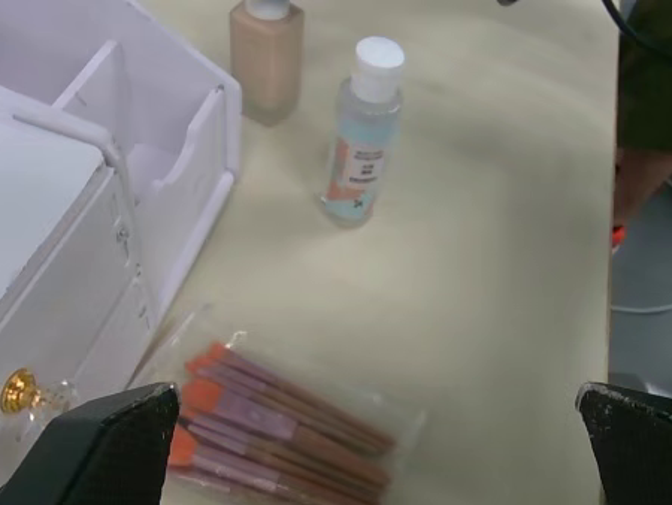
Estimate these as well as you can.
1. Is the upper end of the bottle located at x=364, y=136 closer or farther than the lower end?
closer
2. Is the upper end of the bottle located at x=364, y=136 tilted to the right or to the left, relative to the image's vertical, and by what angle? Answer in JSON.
{"direction": "right", "degrees": 13}
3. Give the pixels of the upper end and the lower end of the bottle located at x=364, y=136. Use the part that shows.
x=386, y=38 and x=343, y=225
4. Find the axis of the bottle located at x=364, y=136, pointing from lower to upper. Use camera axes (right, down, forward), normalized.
(0.16, -0.70, -0.69)
